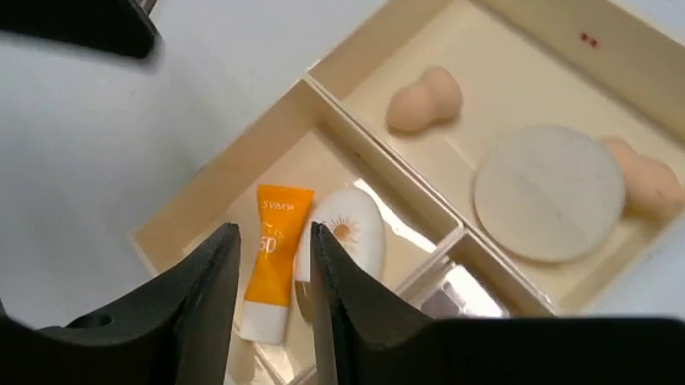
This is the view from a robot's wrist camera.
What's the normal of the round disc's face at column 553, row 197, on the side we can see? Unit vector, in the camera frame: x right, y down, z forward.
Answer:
x=-0.49, y=-0.08, z=-0.87
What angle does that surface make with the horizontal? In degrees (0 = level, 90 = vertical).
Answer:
22°
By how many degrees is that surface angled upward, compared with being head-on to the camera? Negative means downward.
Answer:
4
